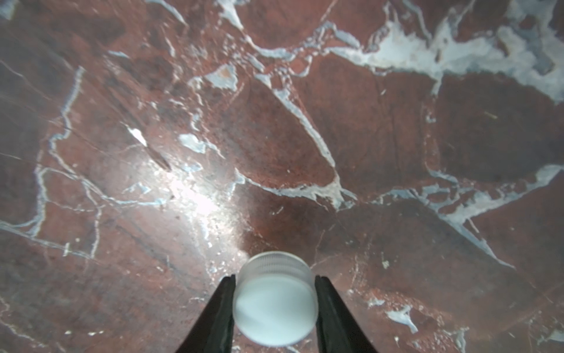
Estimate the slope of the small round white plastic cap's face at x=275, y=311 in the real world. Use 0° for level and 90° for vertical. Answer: 6°
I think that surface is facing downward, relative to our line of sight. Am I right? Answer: yes
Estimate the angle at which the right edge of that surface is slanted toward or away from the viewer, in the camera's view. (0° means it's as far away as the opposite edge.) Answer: 1° away
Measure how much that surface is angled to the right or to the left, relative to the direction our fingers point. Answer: 1° right
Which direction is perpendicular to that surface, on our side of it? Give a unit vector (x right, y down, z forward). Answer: [0.04, 0.20, -0.98]
